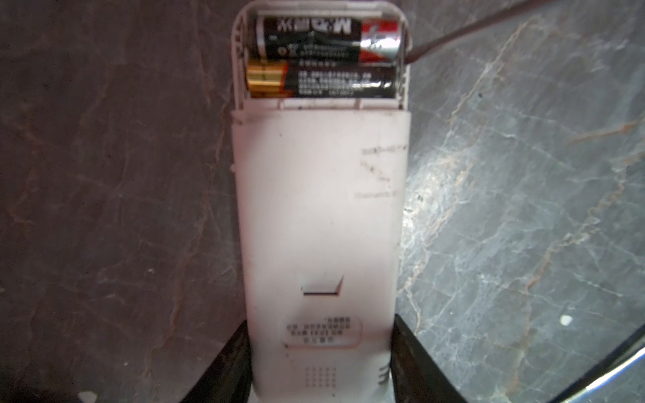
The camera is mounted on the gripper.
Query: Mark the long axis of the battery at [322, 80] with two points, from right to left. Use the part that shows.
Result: [397, 82] and [246, 79]
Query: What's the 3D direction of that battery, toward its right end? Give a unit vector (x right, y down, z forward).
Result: [1.00, 0.00, 0.04]
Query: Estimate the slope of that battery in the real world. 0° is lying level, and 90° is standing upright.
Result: 2°
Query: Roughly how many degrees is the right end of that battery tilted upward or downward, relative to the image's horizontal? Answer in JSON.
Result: {"direction": "down", "degrees": 1}
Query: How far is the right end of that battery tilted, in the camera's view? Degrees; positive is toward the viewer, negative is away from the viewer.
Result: -2
